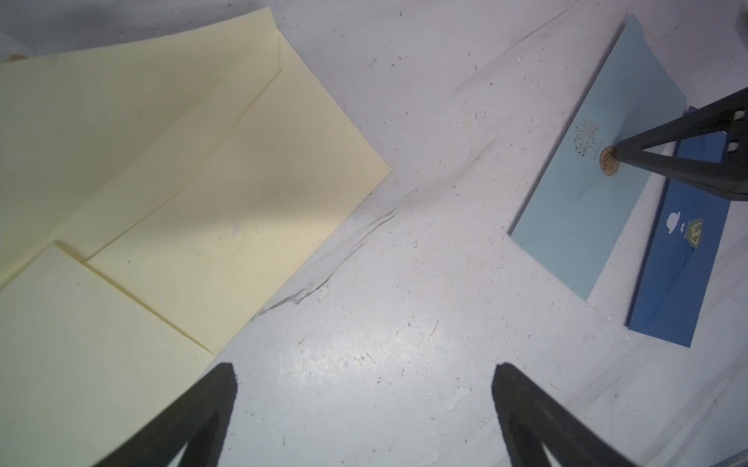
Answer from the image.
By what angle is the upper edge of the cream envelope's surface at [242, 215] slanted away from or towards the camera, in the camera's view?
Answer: 2° towards
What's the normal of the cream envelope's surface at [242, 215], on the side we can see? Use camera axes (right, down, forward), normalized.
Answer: x=0.26, y=0.09, z=-0.96
